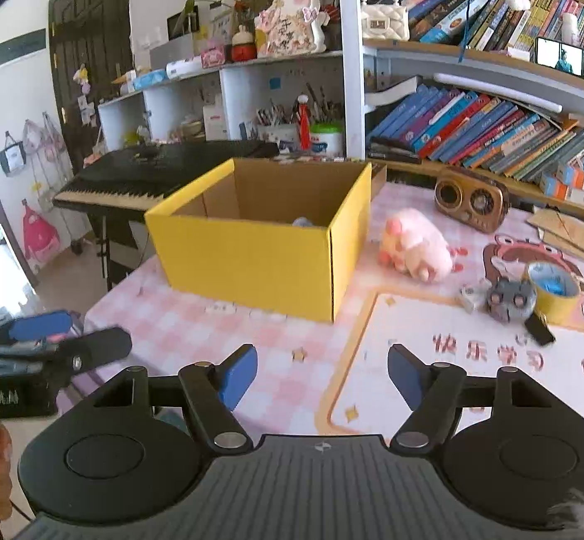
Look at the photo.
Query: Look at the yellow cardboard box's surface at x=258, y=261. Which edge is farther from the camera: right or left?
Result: Left
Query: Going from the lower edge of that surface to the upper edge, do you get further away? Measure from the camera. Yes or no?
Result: No
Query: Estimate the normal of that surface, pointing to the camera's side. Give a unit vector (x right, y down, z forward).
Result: x=-0.37, y=0.59, z=-0.72
